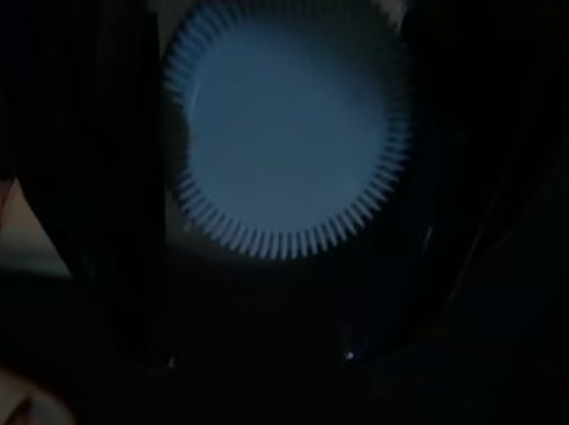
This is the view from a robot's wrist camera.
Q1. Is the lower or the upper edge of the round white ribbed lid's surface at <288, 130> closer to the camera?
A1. upper

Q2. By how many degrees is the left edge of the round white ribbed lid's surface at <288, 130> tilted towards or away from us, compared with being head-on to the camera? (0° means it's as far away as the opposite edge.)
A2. 2 degrees away

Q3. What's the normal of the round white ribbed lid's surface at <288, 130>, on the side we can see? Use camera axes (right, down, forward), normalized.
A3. x=-0.03, y=0.31, z=-0.95

